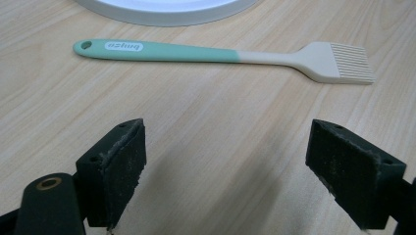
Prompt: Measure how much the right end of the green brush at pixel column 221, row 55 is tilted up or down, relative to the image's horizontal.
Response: Down by 3 degrees

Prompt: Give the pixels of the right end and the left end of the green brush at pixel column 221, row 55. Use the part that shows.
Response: column 379, row 65 and column 73, row 47

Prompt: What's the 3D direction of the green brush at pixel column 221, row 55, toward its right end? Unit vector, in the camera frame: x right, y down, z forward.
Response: (1.00, 0.04, 0.06)

